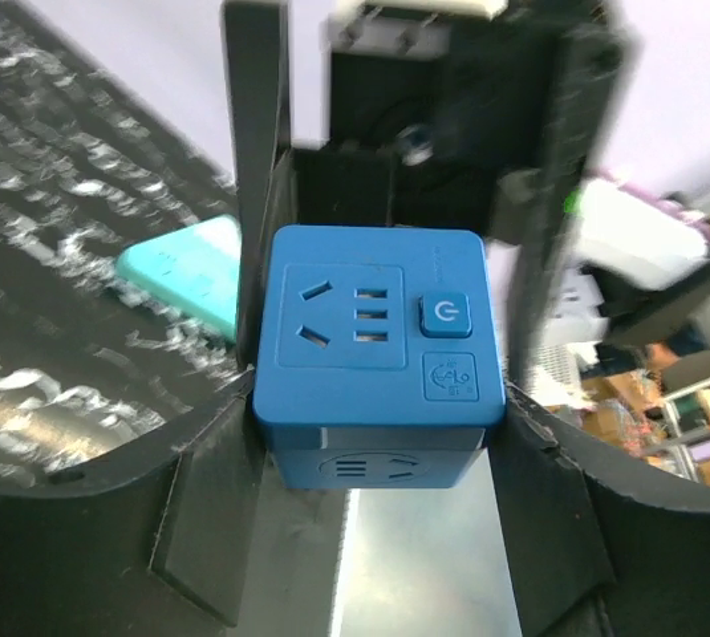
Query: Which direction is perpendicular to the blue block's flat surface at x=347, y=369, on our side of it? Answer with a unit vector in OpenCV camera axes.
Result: (0.01, -0.51, -0.86)
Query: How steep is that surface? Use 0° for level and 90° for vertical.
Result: 44 deg
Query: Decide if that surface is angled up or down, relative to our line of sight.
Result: up
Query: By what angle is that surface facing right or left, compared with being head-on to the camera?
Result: 0 deg
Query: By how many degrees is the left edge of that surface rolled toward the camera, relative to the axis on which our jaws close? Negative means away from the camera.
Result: 3
